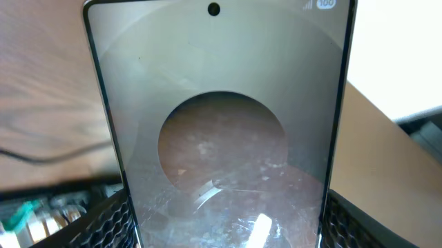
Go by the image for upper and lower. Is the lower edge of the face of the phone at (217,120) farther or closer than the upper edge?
farther
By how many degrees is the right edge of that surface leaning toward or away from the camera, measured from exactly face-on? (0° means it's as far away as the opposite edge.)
toward the camera by 2 deg
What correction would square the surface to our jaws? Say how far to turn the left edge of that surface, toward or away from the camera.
0 deg
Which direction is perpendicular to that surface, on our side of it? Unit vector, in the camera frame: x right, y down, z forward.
[-0.01, 0.38, -0.92]
